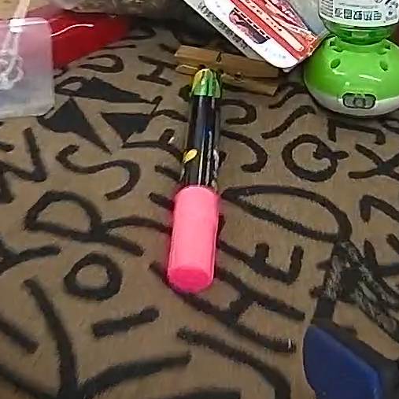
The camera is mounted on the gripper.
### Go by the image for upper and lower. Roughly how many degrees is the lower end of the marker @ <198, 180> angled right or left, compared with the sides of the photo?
left by 5 degrees

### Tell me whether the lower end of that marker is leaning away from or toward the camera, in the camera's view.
toward the camera

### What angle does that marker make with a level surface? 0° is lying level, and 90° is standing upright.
4 degrees

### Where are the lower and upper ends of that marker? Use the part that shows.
<187, 292> and <207, 68>

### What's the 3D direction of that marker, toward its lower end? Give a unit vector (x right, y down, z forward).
[-0.06, 0.70, -0.71]

